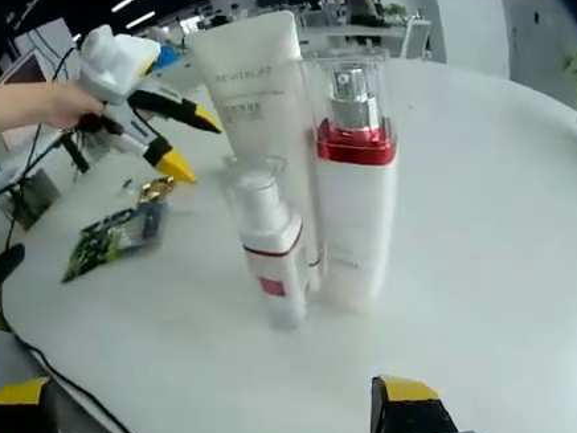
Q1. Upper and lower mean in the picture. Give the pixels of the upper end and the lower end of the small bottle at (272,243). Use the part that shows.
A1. (244,160) and (297,327)

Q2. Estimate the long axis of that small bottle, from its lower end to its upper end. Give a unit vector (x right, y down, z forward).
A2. [-0.21, -0.80, -0.56]

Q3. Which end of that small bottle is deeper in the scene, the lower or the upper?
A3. Lower.

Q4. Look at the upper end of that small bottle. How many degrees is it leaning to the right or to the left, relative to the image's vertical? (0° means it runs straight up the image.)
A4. 18° left.

